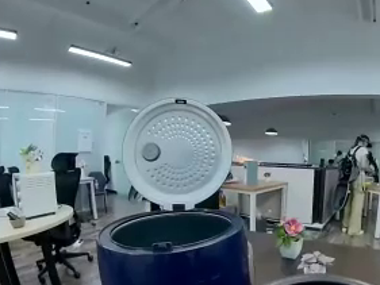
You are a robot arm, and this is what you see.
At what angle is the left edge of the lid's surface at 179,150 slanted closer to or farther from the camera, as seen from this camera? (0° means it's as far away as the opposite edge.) 5 deg farther.
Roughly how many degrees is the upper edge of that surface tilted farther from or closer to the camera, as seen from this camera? 6 deg farther.
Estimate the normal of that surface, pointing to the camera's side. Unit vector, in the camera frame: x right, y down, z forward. [-0.04, -0.13, -0.99]
